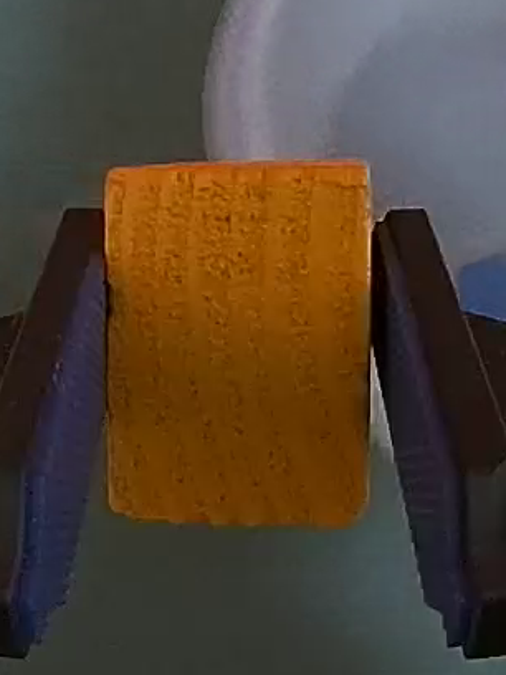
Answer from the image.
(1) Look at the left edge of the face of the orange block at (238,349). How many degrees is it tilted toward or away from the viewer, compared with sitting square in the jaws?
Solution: 6° away
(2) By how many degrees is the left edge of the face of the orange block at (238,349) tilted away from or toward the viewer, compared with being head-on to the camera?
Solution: 7° away
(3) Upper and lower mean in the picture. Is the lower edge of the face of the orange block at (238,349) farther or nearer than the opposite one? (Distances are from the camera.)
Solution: farther
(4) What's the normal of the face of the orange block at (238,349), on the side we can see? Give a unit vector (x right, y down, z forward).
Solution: [-0.10, 0.32, -0.94]
